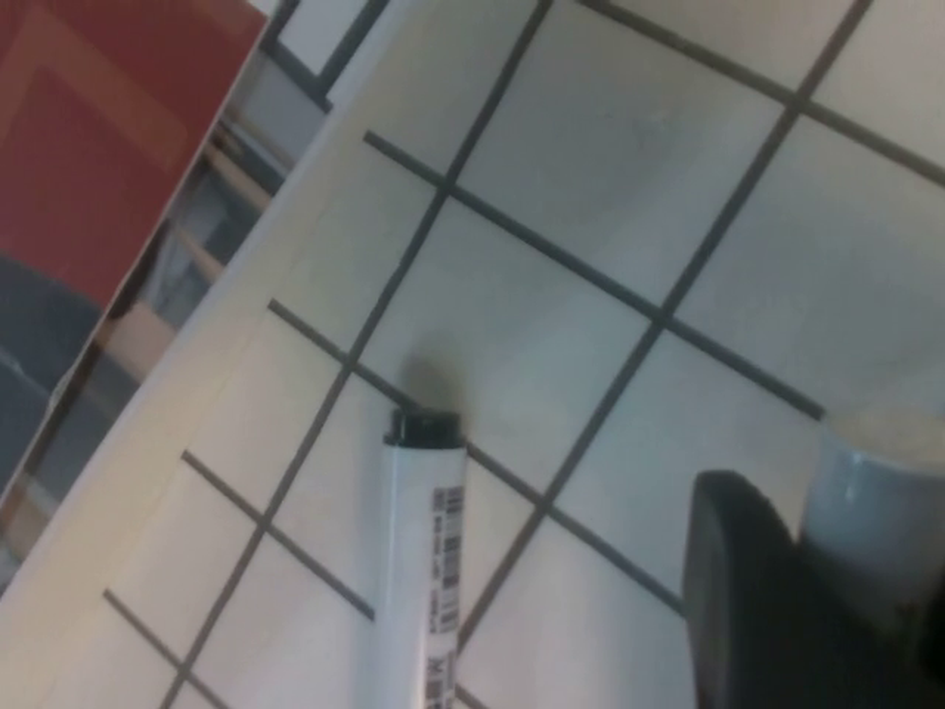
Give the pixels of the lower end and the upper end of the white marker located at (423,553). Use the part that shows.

(416,708) and (429,411)

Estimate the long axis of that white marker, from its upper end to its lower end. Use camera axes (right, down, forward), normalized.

x=-0.04, y=1.00, z=0.08

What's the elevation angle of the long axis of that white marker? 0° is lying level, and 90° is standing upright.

3°

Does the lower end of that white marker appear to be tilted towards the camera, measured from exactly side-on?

nope

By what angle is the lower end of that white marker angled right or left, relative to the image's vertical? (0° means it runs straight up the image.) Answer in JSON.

{"direction": "left", "degrees": 2}

